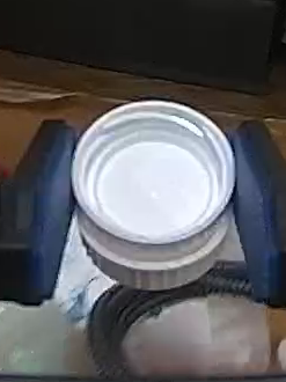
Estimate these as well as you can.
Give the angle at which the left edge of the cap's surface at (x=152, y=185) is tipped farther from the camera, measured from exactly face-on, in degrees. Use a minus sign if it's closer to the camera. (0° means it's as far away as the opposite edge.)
-4
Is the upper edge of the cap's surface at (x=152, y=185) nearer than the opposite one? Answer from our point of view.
no
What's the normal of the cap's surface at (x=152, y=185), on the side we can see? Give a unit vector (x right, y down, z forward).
x=0.06, y=-0.38, z=-0.92
